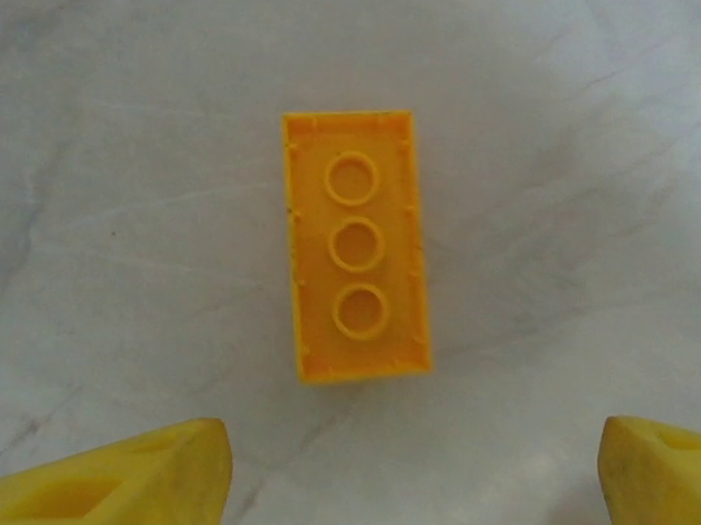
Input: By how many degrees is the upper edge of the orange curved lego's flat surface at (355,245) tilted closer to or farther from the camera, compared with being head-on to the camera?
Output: 3 degrees farther from the camera
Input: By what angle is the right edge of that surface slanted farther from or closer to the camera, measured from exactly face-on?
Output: 3 degrees farther from the camera
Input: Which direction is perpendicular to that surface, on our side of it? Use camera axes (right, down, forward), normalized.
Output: x=0.04, y=-0.03, z=-1.00
